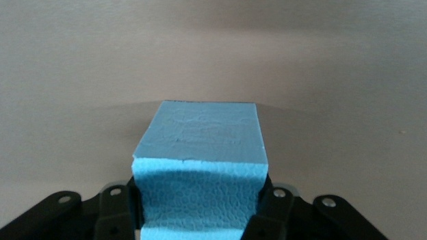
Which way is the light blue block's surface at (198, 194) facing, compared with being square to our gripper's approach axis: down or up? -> Down.
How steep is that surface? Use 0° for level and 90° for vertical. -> 2 degrees.
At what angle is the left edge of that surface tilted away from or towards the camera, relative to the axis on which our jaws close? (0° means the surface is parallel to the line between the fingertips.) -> 0 degrees.
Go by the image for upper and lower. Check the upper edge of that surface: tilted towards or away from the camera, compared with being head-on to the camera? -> Towards.
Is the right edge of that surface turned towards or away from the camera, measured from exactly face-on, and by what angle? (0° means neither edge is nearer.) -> 5 degrees towards.
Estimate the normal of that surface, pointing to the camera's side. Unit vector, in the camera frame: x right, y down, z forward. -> [-0.02, 0.48, -0.88]
